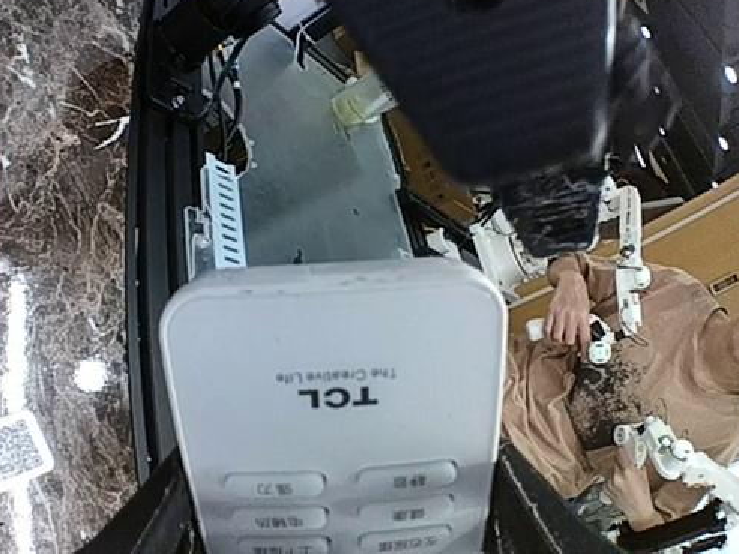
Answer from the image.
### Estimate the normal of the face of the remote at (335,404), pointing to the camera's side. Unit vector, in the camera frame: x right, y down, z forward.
(0.11, 0.22, -0.97)

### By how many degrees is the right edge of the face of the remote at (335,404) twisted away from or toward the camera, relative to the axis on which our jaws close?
3 degrees away.

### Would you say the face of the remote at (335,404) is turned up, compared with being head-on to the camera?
No.

